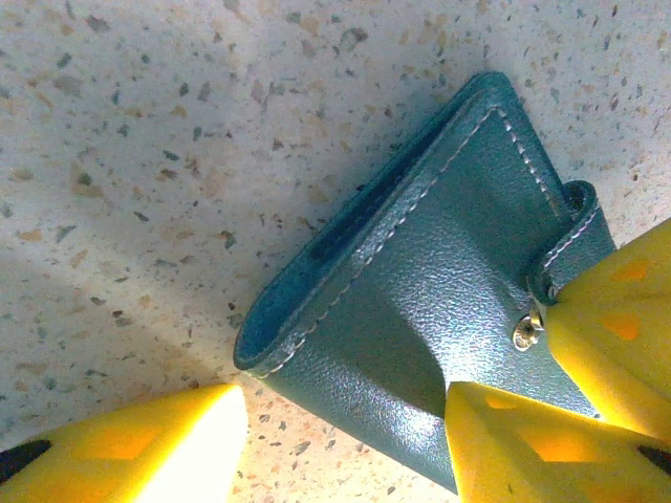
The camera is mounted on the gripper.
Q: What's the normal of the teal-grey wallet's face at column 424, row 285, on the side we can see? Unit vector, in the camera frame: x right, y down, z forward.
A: [0.40, 0.30, -0.87]
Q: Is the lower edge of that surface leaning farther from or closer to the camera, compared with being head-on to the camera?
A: Farther.
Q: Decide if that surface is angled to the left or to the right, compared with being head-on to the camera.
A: Right.
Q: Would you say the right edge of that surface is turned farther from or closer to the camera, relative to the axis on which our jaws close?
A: Farther.
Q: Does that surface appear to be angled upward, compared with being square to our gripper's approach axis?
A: Yes.
